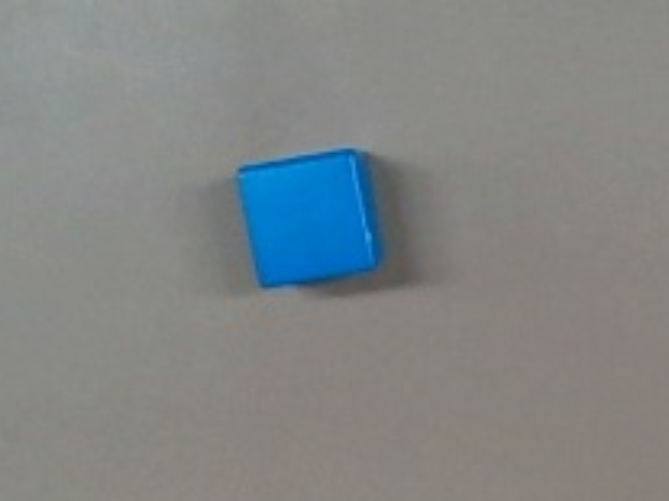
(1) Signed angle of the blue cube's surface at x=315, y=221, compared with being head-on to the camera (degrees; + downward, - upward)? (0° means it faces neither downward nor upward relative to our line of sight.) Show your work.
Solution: Normal (right, down, forward): x=-0.16, y=0.11, z=-0.98
Result: 5
